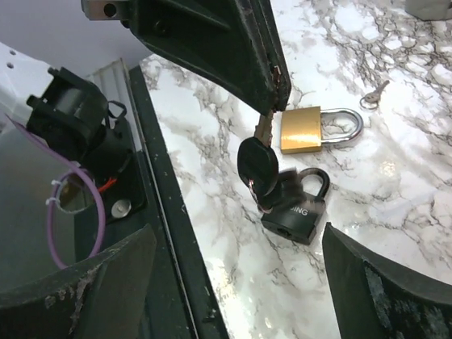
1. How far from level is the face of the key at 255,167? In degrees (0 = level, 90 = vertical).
58°
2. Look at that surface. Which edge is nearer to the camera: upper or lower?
The upper edge
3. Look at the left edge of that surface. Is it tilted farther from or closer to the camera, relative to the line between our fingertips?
Farther from the camera
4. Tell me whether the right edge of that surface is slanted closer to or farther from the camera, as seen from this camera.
Closer to the camera
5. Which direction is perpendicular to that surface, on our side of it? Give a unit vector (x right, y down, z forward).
x=-0.75, y=0.30, z=-0.59
